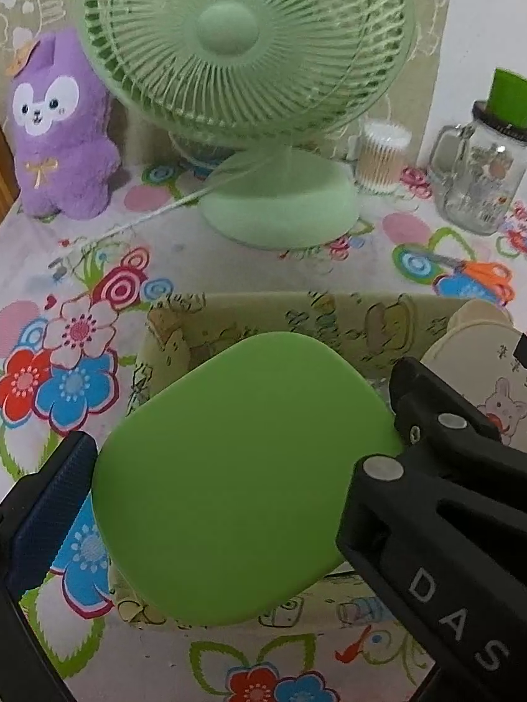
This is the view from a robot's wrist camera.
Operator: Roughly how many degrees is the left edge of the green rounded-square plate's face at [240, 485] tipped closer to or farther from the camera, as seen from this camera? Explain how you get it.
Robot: Normal (right, down, forward): x=-0.07, y=-0.39, z=-0.92
Result: Farther from the camera by 7 degrees.
